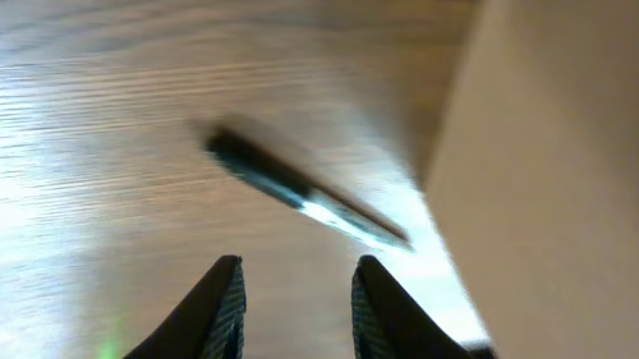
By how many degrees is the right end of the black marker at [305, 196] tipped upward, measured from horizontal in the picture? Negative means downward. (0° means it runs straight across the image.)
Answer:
-30
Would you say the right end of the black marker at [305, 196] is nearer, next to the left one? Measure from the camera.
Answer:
no
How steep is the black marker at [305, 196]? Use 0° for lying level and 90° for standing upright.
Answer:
2 deg
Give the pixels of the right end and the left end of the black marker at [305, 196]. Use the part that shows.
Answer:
[407, 254] and [208, 140]
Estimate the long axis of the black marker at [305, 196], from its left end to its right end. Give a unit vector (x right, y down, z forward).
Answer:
(0.69, 0.42, 0.59)
